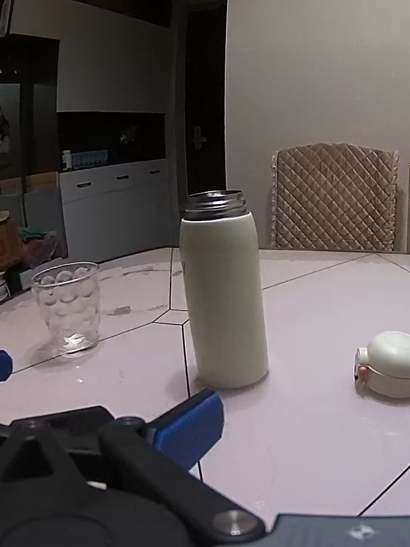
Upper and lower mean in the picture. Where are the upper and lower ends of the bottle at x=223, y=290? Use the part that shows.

x=218, y=190 and x=232, y=390

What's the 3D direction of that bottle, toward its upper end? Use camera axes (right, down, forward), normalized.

x=-0.07, y=-0.96, z=-0.25

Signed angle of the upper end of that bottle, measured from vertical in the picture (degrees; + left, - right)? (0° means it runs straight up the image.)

4

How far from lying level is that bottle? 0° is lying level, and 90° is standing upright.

88°

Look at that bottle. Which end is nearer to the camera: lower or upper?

the upper end

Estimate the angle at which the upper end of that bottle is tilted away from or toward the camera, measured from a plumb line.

away from the camera by 1°

